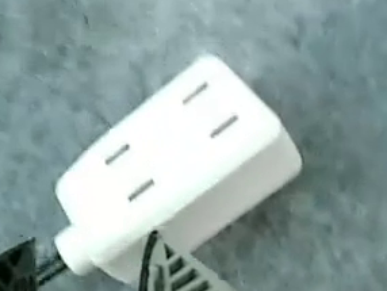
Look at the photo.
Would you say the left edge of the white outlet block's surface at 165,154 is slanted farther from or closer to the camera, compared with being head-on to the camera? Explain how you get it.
Normal (right, down, forward): [-0.36, -0.30, -0.88]
Result: Farther from the camera.
